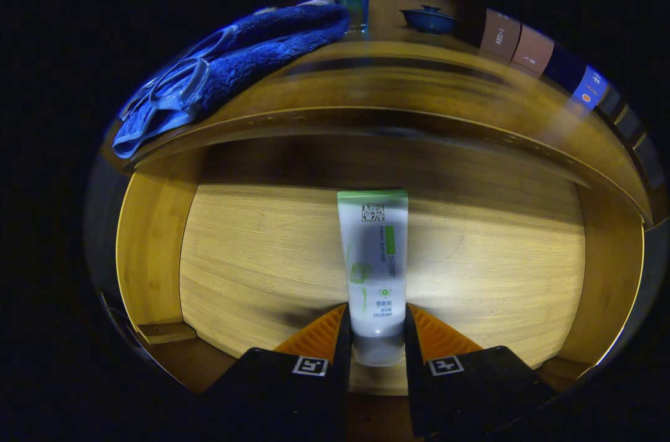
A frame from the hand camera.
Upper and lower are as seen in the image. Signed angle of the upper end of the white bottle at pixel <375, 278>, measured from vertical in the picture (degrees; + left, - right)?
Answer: 3
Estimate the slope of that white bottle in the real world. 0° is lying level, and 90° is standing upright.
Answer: 5°.
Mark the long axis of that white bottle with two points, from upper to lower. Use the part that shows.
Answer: <371, 190> and <380, 365>
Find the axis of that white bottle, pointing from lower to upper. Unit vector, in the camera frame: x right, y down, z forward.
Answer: (-0.02, -0.99, 0.12)
